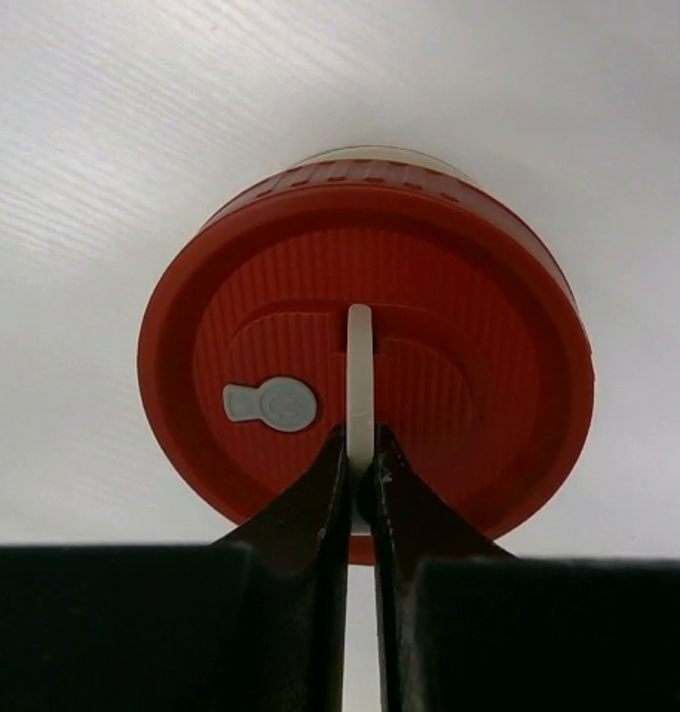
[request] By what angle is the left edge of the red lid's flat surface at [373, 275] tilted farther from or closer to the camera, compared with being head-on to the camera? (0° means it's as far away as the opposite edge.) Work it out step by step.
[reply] Normal (right, down, forward): x=-0.07, y=0.47, z=-0.88
Result: Farther by 1°
